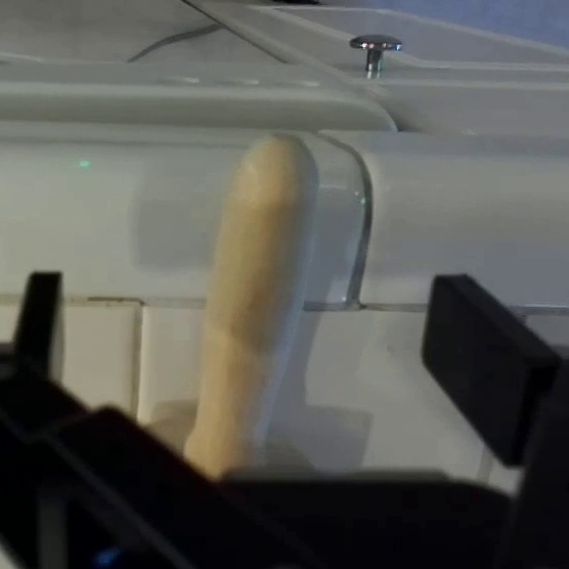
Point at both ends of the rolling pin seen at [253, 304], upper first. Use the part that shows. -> [281, 134] and [223, 479]
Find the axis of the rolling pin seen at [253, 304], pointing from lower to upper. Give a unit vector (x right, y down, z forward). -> [0.17, -0.92, -0.35]
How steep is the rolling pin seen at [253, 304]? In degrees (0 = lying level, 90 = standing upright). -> 1°
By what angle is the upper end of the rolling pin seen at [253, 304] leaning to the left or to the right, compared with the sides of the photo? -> Right by 10°
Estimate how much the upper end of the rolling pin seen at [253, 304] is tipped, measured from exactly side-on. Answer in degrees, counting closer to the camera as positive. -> 24
